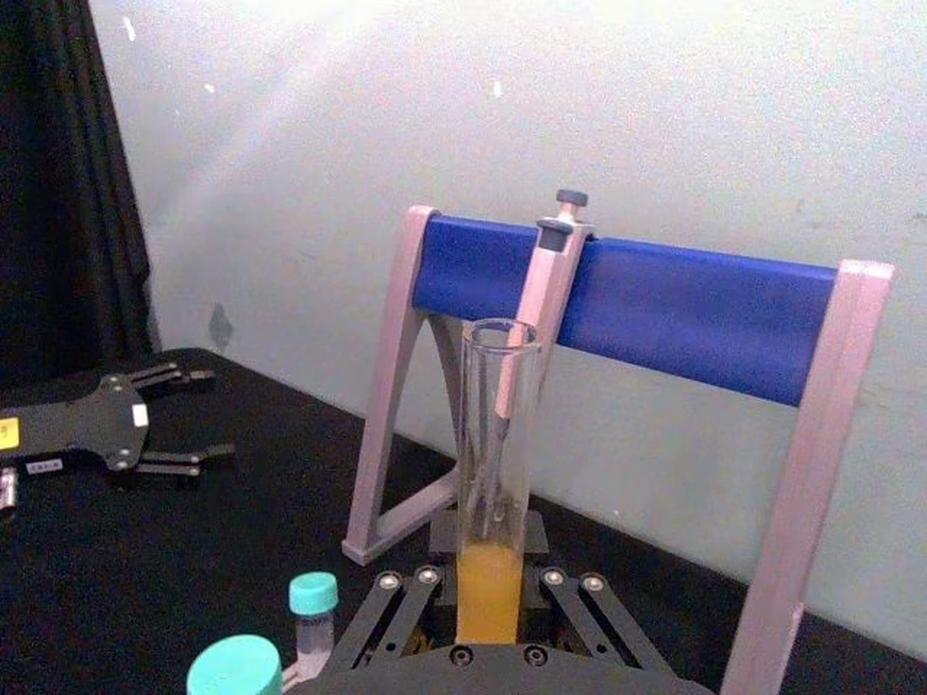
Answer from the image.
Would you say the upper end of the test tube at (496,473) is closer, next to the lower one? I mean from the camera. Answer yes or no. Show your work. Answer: Ends: upper (507,319); lower (483,644)
Axis, lower to upper (right, down, forward): x=0.04, y=-0.93, z=-0.36
Result: yes
